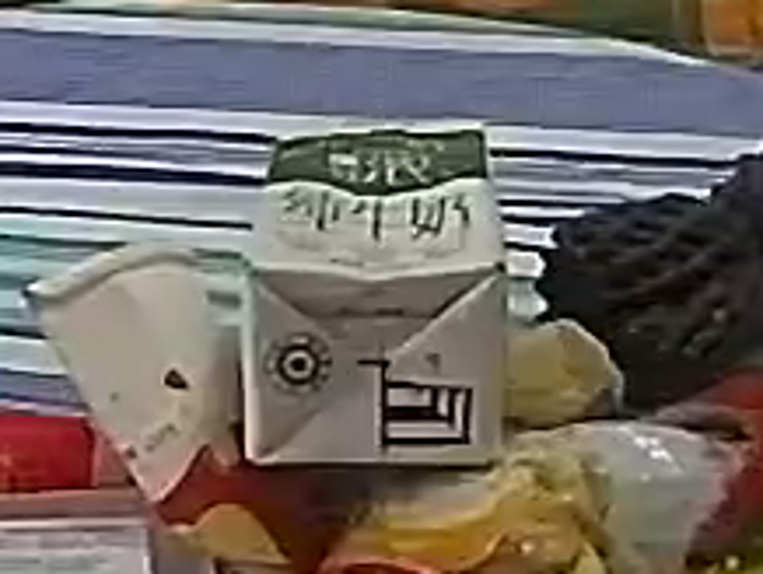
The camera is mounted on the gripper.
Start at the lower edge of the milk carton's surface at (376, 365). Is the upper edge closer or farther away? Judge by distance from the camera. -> closer
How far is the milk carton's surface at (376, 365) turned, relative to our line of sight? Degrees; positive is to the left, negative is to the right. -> 0
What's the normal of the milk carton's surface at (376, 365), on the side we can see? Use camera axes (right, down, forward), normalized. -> x=0.01, y=0.26, z=-0.96
